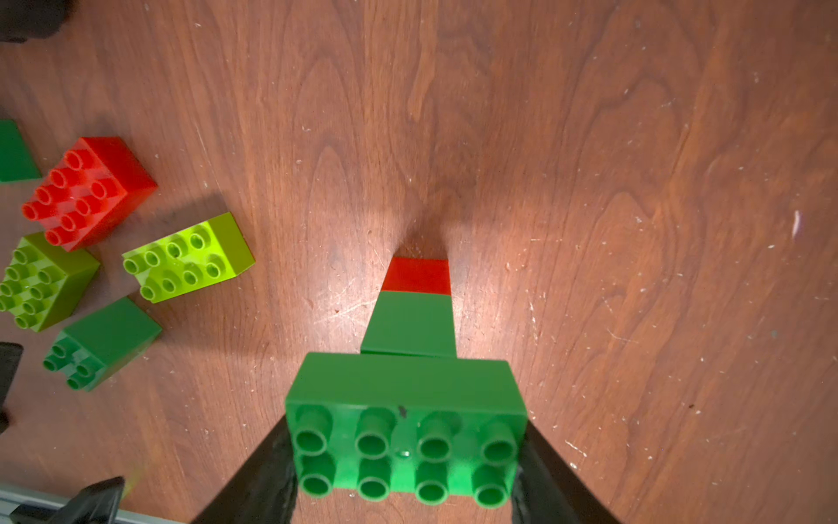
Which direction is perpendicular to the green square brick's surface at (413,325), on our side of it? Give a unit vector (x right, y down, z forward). [0.06, -0.91, -0.41]
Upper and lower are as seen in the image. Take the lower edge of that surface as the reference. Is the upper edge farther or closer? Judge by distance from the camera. Farther.
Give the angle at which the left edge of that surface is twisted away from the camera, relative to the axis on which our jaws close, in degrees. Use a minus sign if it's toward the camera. -2
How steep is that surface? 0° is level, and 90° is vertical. 88°.
